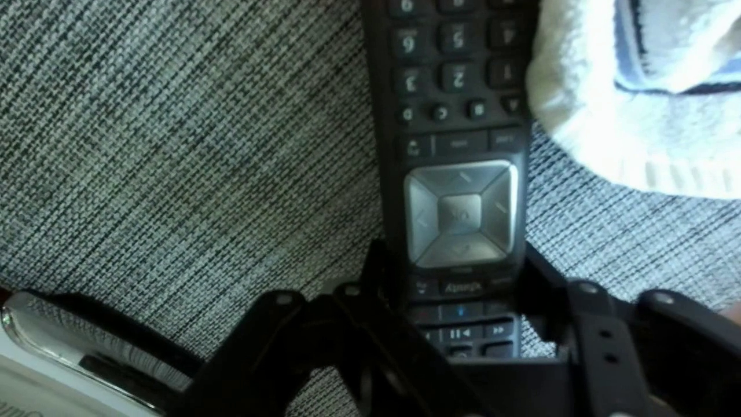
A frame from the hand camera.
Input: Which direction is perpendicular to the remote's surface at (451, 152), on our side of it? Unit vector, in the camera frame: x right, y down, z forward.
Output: (0.01, 0.40, -0.92)
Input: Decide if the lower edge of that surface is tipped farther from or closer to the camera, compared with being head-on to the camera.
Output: Farther from the camera.
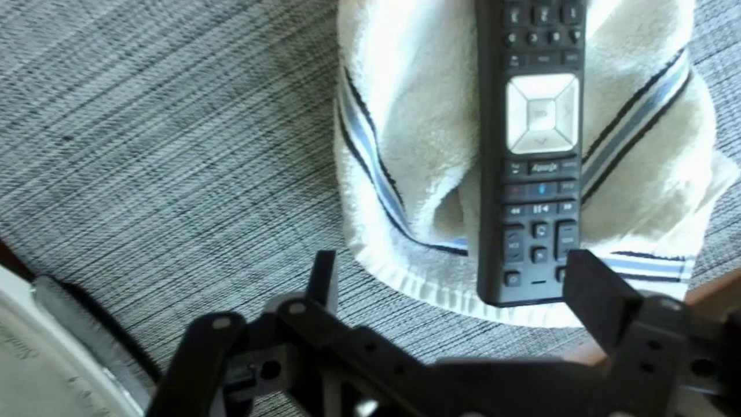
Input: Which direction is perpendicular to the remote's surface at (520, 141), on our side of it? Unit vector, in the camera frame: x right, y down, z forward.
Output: (0.01, 0.20, -0.98)
